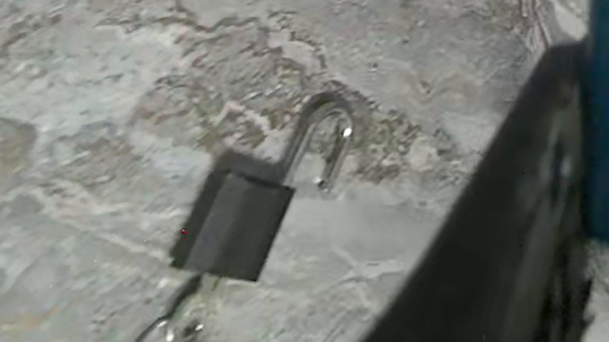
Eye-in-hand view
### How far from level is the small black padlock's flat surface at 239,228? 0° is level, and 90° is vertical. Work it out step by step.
Normal (right, down, forward): x=0.55, y=0.08, z=-0.83
Up: x=0.54, y=0.14, z=-0.83
Result: 4°

